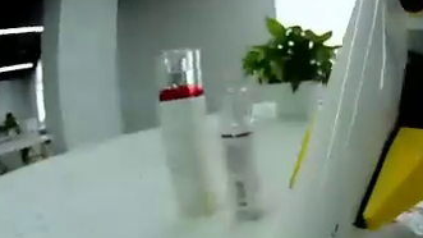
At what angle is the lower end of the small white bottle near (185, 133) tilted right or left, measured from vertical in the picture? 6 degrees right
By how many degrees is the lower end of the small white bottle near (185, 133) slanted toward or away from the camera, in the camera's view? 5 degrees away from the camera
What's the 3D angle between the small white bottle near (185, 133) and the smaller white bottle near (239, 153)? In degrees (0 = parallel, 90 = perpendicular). 1 degree
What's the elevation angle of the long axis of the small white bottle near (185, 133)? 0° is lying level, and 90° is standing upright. 86 degrees
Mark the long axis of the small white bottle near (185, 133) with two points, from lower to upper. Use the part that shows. (197, 216) and (179, 49)
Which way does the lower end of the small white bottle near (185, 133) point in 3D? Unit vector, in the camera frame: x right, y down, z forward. x=0.10, y=0.99, z=0.04
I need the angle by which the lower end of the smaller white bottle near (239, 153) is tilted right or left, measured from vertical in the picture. 5 degrees right
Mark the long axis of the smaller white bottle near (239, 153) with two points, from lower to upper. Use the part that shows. (246, 220) and (235, 86)
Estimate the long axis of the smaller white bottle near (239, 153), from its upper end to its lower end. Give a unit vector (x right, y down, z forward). x=0.08, y=1.00, z=0.04
